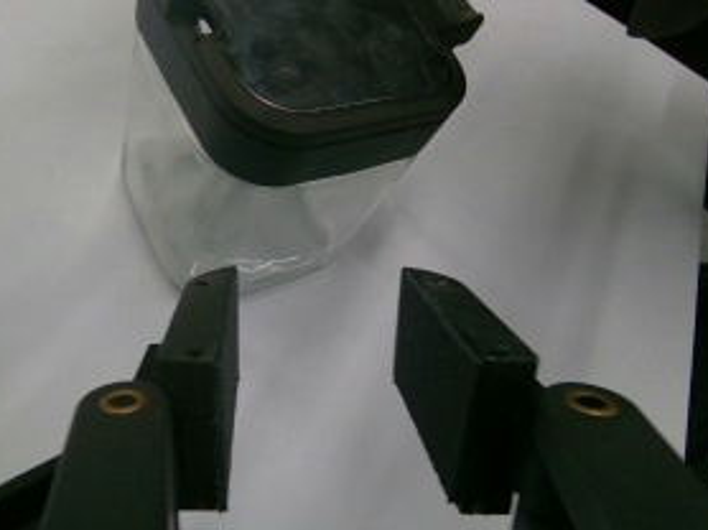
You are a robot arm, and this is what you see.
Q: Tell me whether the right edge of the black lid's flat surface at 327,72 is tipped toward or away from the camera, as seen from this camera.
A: Away.
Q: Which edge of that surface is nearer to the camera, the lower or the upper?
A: Lower.
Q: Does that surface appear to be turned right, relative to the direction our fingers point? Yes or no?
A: Yes.
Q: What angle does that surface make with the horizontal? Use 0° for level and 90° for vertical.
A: 3°.
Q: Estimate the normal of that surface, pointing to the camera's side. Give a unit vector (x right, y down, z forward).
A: [0.41, -0.46, -0.79]
